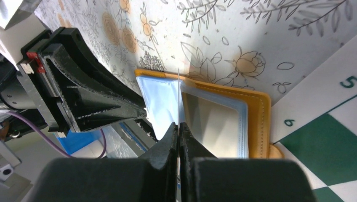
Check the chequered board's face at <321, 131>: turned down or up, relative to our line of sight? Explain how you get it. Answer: Normal (right, down, forward): (-0.71, 0.44, -0.54)
Result: Down
